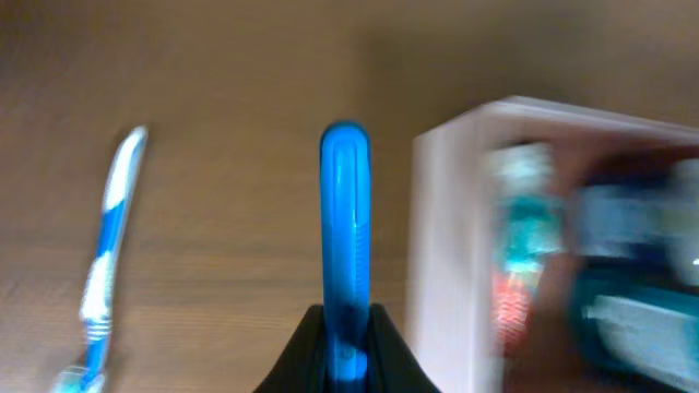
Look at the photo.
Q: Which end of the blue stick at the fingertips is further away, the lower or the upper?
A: the lower end
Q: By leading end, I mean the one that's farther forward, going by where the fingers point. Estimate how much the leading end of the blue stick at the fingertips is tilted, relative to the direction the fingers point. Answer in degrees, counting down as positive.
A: -73
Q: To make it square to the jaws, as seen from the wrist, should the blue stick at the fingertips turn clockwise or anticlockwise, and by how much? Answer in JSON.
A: {"turn": "clockwise", "degrees": 1}
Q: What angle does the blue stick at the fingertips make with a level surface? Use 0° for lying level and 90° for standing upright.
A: 11 degrees
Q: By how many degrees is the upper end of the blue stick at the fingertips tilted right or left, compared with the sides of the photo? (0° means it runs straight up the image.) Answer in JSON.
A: {"direction": "none", "degrees": 0}
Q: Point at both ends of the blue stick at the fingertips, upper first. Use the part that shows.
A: (346, 122) and (346, 392)
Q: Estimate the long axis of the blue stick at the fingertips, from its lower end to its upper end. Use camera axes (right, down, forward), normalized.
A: [0.00, -0.99, -0.16]
